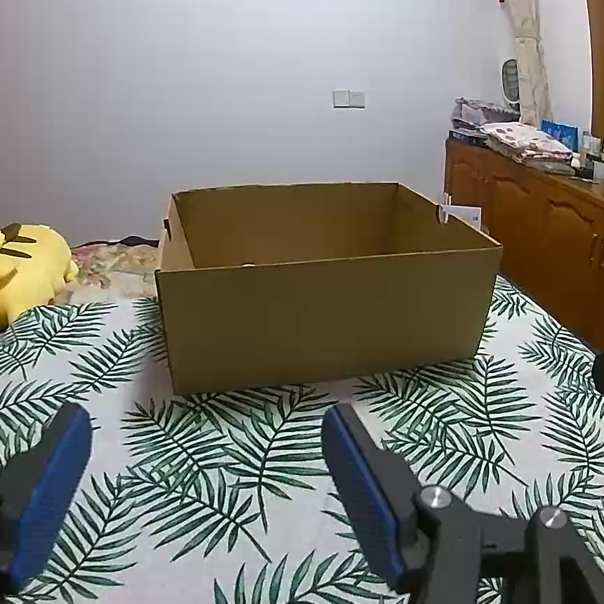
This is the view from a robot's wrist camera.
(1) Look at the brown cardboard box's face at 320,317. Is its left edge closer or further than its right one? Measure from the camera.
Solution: closer
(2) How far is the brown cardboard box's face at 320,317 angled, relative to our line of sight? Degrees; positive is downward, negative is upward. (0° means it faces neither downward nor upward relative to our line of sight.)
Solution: 35
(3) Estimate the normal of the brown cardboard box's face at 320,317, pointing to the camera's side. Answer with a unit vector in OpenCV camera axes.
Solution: (0.23, 0.52, -0.82)
